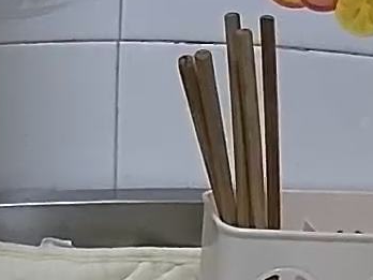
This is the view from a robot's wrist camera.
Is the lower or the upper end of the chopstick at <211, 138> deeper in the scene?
lower
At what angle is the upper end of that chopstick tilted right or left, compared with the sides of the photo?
12 degrees left
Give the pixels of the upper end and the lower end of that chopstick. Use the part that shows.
<192, 53> and <229, 222>
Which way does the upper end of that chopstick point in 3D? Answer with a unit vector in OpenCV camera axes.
[-0.20, -0.83, -0.53]
